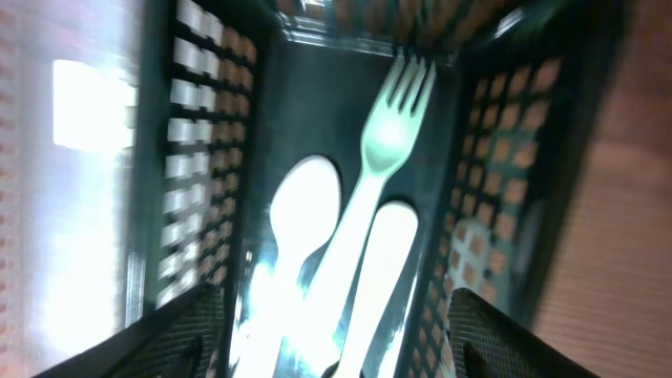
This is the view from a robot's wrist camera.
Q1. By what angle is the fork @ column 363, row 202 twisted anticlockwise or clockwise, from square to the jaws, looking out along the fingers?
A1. 20° clockwise

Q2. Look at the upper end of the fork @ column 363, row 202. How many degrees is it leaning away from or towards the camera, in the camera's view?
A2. 13° towards

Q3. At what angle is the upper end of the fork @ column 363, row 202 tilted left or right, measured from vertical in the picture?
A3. 22° right

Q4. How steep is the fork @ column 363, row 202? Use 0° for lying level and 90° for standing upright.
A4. 1°

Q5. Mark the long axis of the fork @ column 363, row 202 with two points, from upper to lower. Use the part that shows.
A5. column 420, row 58 and column 305, row 347

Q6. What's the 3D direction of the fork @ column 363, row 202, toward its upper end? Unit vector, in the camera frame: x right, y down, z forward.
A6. [0.35, -0.92, -0.18]

